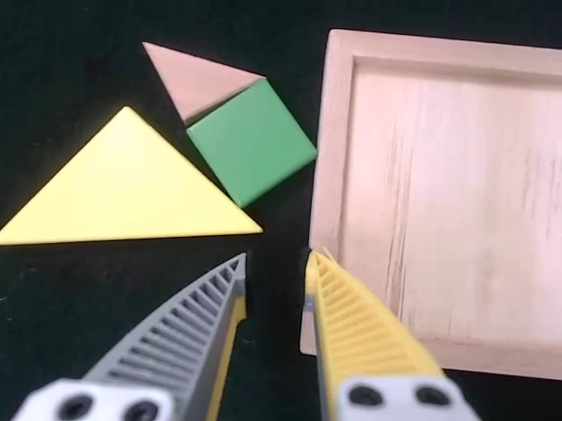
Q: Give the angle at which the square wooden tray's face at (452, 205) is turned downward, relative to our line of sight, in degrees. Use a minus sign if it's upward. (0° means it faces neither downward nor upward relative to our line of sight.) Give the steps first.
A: Normal (right, down, forward): x=0.00, y=-0.14, z=-0.99
Result: -10
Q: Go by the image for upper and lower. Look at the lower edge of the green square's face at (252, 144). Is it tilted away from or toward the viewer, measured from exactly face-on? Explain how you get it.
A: Normal (right, down, forward): x=0.00, y=-0.14, z=-0.99
Result: toward the viewer
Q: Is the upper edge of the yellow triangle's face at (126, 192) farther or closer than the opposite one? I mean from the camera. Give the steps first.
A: Normal (right, down, forward): x=-0.01, y=-0.14, z=-0.99
Result: farther
